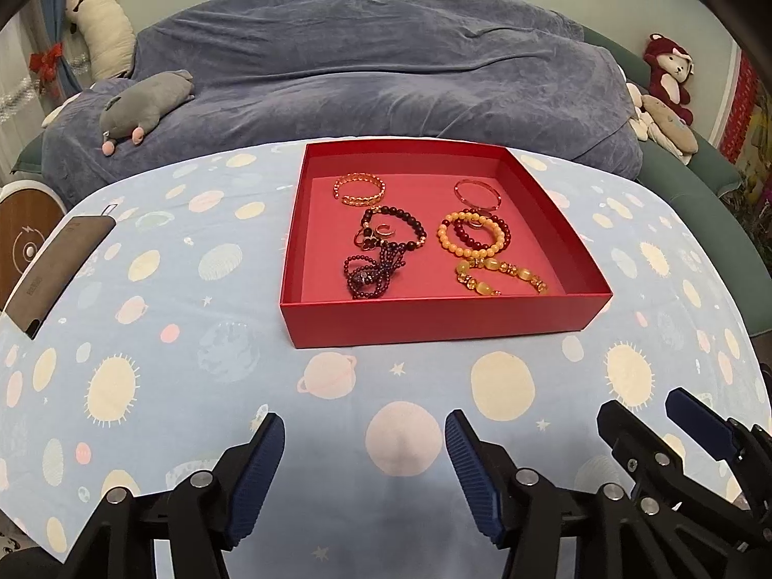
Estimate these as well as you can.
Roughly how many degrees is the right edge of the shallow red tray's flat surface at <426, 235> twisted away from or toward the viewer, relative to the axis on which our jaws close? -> Toward by 2 degrees.
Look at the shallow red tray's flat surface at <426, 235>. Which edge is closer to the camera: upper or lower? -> Lower.
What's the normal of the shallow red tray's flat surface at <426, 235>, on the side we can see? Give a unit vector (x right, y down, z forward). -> (0.04, -0.64, -0.77)
